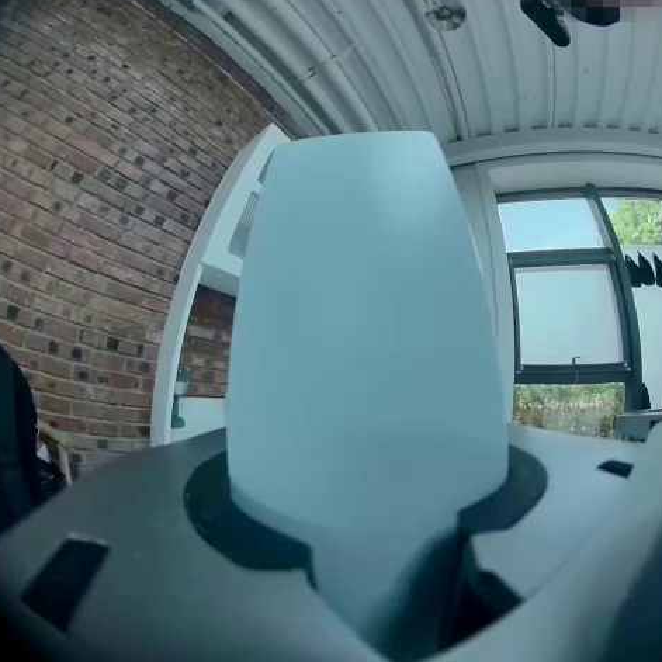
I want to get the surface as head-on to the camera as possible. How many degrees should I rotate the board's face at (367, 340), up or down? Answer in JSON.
{"turn": "down", "degrees": 8}
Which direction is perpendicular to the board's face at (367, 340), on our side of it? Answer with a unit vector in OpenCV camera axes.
x=-0.20, y=-0.19, z=-0.96
